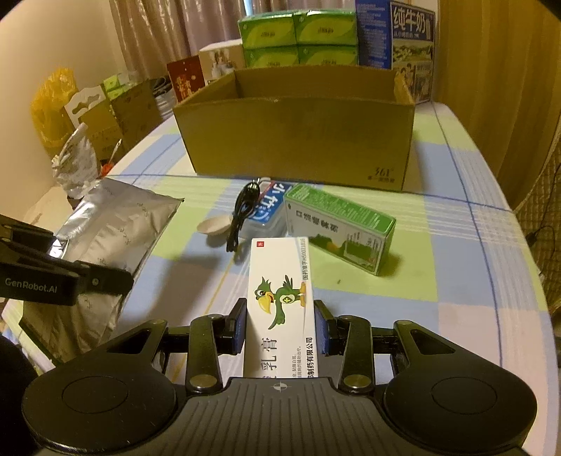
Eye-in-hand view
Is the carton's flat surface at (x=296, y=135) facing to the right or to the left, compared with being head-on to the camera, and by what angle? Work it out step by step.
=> Normal (right, down, forward): [-0.29, 0.72, -0.63]
Result: 16° left.
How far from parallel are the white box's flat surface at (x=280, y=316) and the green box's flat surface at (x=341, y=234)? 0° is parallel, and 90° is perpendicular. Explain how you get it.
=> Normal (right, down, forward): [-0.06, -0.63, -0.77]
Other normal: [-0.62, 0.57, -0.54]
Result: 85°.
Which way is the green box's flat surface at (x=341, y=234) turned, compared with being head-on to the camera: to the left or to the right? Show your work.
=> Normal (right, down, forward): [-0.62, 0.57, -0.54]
Result: Left.
